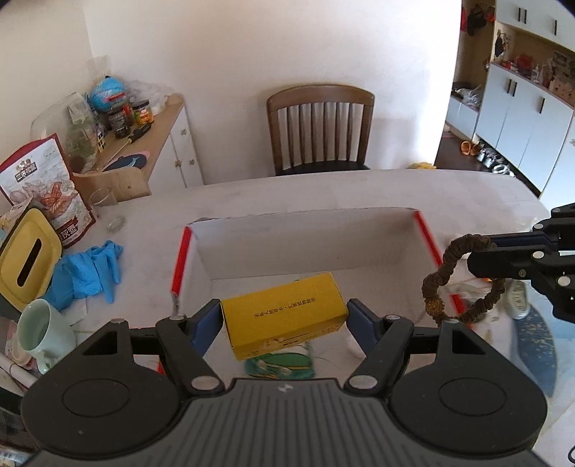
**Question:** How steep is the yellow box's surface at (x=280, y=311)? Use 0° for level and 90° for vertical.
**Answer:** 6°

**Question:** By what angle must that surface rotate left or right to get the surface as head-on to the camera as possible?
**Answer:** Turn it left by 1°

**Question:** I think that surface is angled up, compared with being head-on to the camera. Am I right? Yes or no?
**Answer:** Yes

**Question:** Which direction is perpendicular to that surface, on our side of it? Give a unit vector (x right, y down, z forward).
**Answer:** (0.03, -0.64, -0.77)

